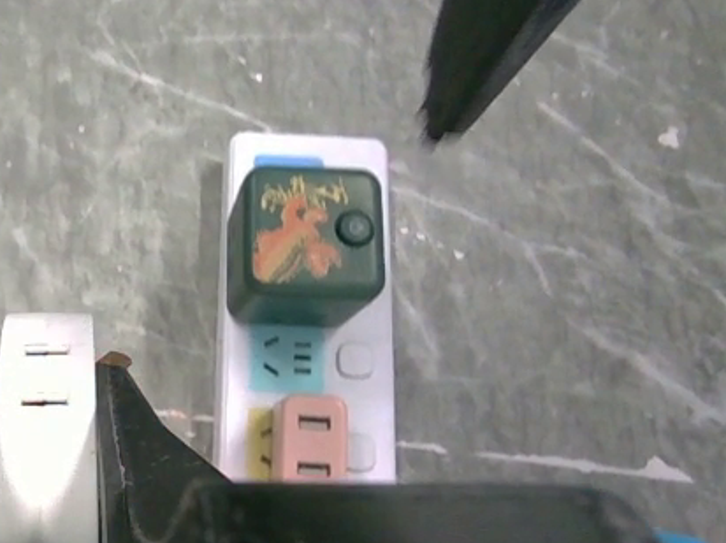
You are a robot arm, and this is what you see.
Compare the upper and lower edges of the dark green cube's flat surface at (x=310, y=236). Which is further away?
upper

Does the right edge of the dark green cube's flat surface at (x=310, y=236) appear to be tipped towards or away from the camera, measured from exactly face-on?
away

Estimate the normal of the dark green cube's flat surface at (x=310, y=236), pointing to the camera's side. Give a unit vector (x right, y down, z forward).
(0.28, -0.29, -0.91)

